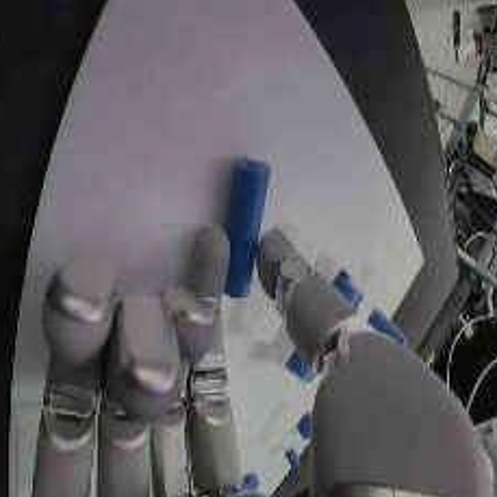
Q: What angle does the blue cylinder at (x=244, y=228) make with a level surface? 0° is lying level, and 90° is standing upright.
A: 0 deg.
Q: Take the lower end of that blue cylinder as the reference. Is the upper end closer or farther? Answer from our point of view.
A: Closer.
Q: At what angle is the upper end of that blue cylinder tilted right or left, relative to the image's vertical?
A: Right by 7 deg.
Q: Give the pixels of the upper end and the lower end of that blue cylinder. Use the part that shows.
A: (x=252, y=159) and (x=236, y=297)
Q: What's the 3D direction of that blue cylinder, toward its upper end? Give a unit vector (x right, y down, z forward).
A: (0.14, -0.87, -0.47)
